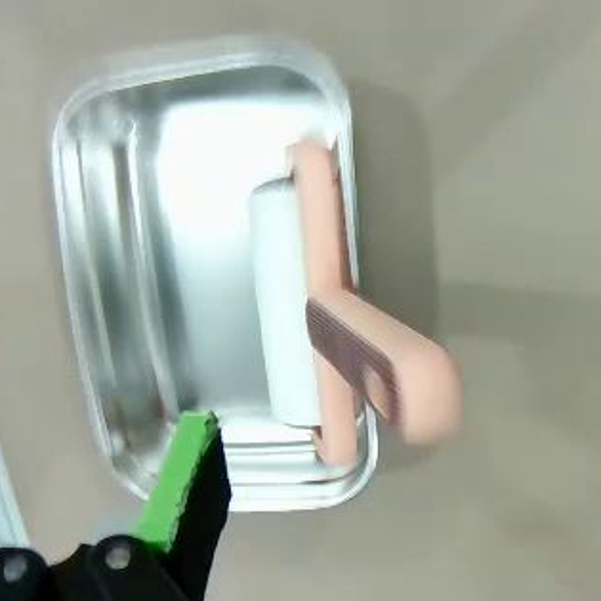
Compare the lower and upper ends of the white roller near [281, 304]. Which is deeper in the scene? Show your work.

Ends: upper [267, 181]; lower [298, 428]
Axis, lower to upper (right, down, forward): (-0.11, -0.97, -0.19)
Result: The lower end.

